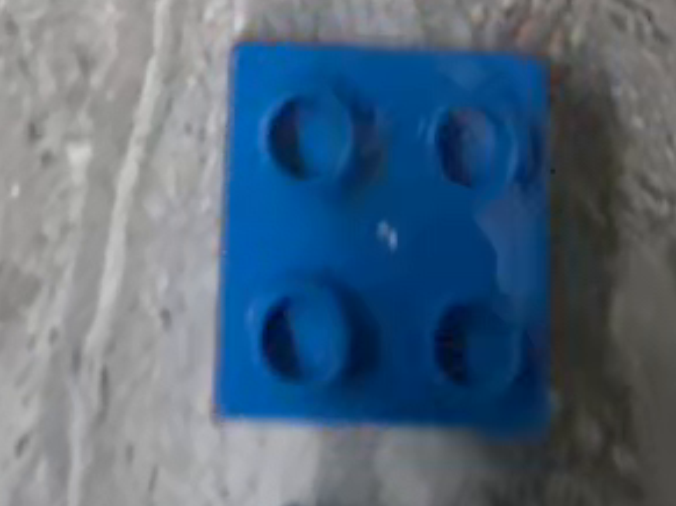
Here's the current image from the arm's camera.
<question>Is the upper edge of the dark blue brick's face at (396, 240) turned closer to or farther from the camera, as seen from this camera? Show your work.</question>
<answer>Normal (right, down, forward): [0.11, 0.18, -0.98]
Result: closer</answer>
